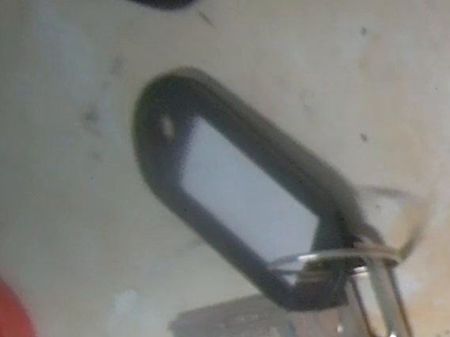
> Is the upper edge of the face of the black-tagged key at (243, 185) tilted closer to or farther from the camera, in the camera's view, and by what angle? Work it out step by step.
Normal (right, down, forward): [-0.80, 0.00, -0.60]
Result: Closer to the camera by 1°
